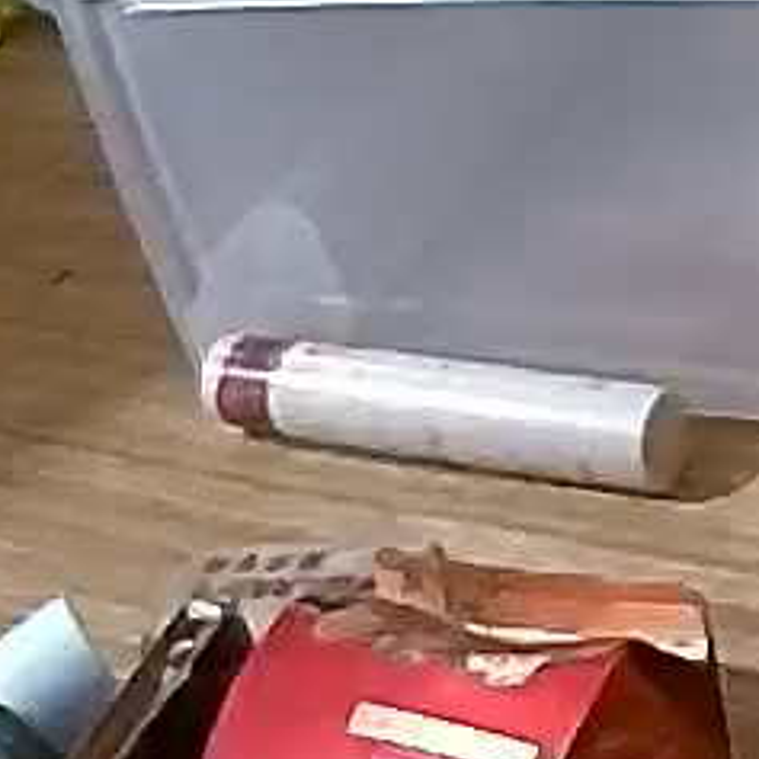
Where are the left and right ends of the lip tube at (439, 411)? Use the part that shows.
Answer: (199, 376) and (680, 444)
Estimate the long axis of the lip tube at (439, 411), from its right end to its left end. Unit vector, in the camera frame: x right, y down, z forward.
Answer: [-0.81, -0.11, 0.58]
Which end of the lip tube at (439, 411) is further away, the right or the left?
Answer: The left end.
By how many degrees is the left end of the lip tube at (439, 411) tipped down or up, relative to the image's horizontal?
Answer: 8 degrees up.
